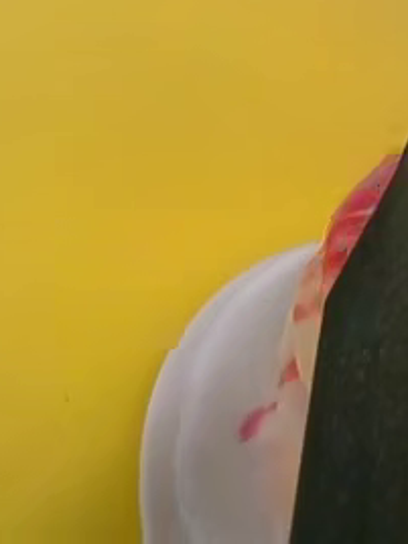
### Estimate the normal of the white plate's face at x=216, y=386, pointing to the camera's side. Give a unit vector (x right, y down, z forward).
x=-0.14, y=-0.69, z=-0.71

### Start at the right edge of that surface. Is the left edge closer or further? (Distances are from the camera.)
further

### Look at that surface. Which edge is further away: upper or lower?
upper

